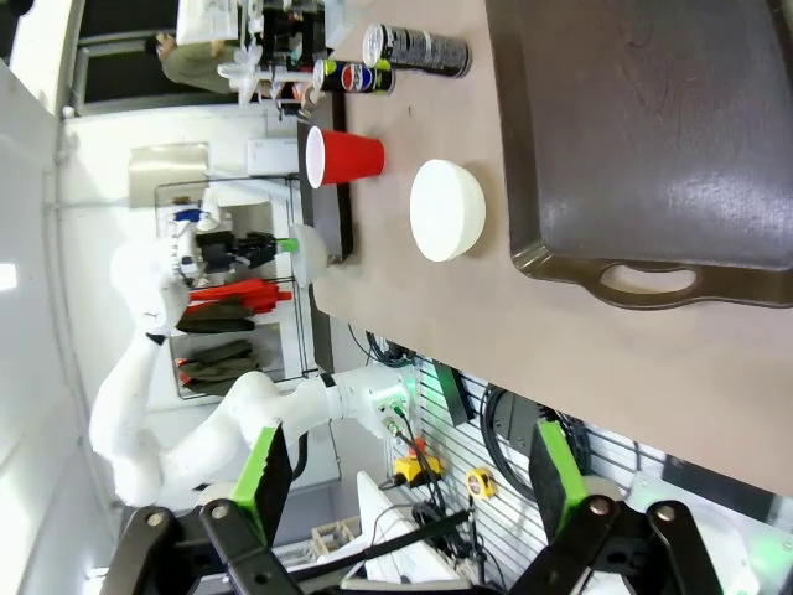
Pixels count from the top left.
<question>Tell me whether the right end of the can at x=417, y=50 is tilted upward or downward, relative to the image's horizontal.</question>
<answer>Down</answer>
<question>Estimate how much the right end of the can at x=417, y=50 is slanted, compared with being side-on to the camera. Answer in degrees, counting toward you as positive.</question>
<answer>-28</answer>
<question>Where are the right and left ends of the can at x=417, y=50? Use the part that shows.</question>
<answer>x=470, y=61 and x=363, y=41</answer>
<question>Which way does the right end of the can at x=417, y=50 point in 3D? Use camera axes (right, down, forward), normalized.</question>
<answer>x=0.89, y=-0.09, z=0.44</answer>
